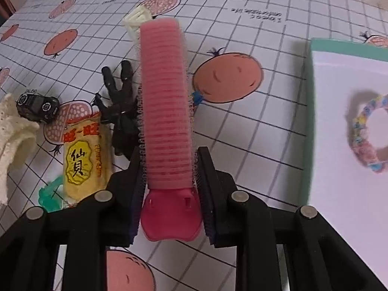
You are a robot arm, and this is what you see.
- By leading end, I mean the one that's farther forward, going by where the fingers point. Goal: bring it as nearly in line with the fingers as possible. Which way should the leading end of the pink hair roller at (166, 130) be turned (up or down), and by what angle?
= Turn it 65° down.
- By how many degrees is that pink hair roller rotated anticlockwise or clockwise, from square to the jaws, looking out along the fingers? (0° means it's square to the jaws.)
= 4° anticlockwise.
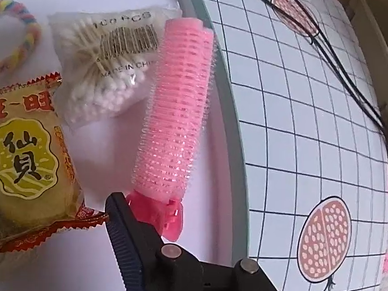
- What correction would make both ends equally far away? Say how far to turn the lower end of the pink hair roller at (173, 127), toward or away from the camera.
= Turn it 5° away from the camera.
